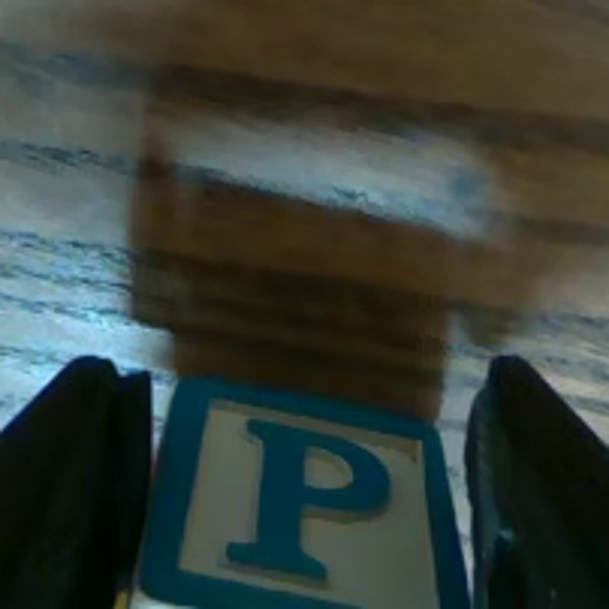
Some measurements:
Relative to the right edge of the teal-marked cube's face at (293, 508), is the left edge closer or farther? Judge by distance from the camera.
Closer.
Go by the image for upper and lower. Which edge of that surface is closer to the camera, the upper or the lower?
The lower edge.
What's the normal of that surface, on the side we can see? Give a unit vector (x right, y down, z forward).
x=0.18, y=-0.83, z=-0.53
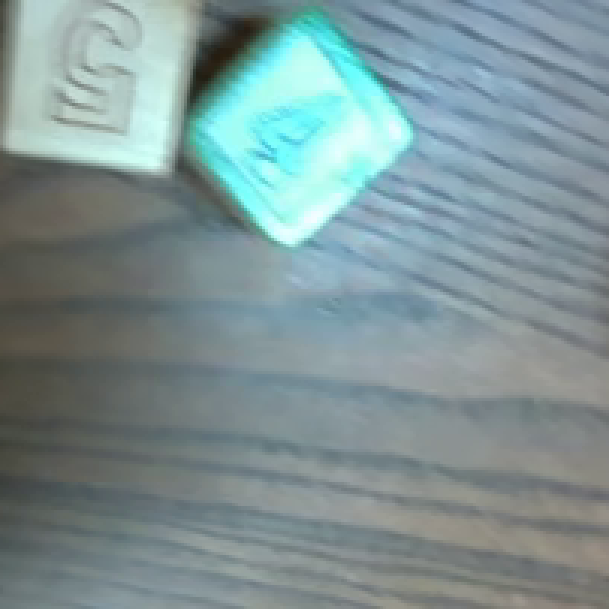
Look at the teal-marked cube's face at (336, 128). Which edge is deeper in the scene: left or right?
The right edge.
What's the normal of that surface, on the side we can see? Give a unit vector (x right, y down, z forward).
x=0.15, y=0.17, z=-0.97
